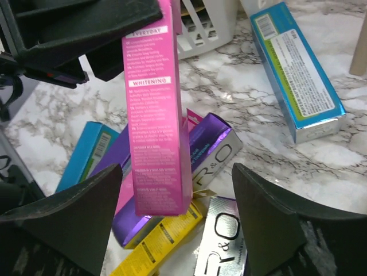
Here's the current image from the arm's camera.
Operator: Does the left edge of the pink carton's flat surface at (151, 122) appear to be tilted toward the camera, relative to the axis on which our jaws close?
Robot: No
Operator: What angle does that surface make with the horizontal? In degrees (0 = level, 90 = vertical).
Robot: 31 degrees
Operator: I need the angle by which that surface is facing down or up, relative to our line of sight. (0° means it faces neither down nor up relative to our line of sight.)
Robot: 0 degrees
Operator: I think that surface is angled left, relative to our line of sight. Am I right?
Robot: Yes
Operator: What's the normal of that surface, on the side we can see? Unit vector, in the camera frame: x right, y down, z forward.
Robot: [-0.15, 0.06, -0.99]
